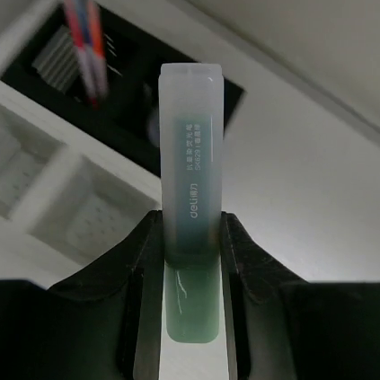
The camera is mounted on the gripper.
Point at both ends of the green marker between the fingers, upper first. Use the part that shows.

(189, 64) and (195, 342)

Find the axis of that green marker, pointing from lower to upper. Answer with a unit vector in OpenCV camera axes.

x=-0.02, y=-0.95, z=-0.31

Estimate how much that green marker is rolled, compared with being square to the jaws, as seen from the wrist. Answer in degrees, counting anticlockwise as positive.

0

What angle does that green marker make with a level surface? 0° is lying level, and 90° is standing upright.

29°

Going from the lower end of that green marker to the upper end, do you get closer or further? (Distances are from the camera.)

Closer

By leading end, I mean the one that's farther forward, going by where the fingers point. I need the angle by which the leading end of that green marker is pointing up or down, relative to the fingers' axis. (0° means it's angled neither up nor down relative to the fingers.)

56° up

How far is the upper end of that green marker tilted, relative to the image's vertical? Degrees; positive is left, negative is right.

1

